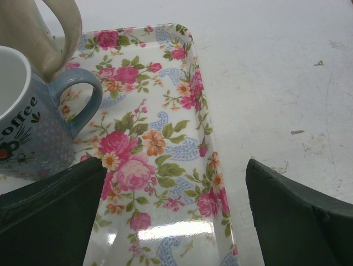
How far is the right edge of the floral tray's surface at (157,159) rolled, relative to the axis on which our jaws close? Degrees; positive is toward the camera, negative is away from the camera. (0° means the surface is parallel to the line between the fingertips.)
1
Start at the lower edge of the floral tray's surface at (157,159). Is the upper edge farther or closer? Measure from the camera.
farther
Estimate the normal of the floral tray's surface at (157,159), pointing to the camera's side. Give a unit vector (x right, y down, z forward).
[-0.04, -0.48, -0.88]
